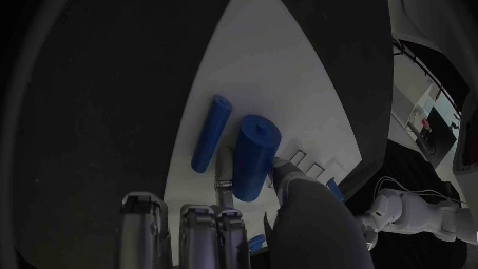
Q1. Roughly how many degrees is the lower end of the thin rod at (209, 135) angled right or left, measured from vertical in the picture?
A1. 21 deg left

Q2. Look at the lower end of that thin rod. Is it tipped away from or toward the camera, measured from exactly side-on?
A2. away from the camera

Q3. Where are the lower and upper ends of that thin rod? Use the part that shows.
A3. (196, 172) and (224, 98)

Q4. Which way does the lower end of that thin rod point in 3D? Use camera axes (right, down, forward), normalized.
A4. x=-0.48, y=0.78, z=0.41

